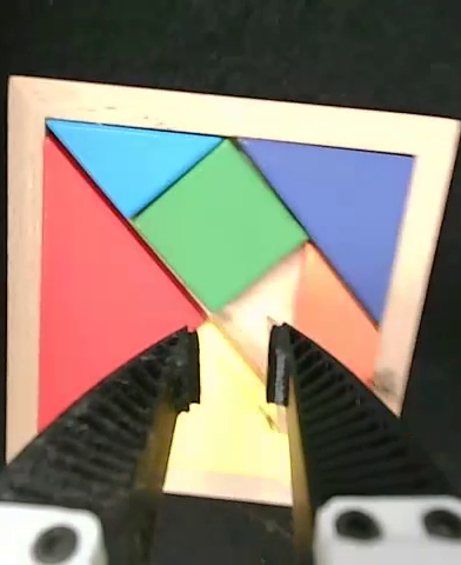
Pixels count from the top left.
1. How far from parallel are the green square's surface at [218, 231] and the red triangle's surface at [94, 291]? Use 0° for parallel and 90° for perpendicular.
2 deg
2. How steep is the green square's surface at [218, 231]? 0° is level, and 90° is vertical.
2 deg
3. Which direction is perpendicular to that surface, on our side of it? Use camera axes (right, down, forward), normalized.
x=-0.03, y=0.20, z=-0.98
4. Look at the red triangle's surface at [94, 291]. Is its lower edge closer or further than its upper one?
Further
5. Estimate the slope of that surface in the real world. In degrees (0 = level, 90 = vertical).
1 deg
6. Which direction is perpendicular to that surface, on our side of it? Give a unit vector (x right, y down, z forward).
x=-0.02, y=0.22, z=-0.98
